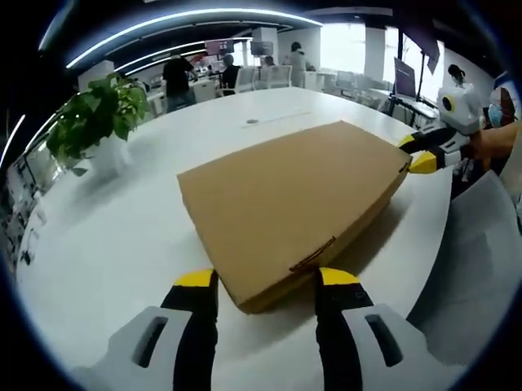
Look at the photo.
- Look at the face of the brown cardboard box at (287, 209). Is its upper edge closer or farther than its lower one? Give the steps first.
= Normal (right, down, forward): x=-0.07, y=-0.71, z=-0.70
Result: farther
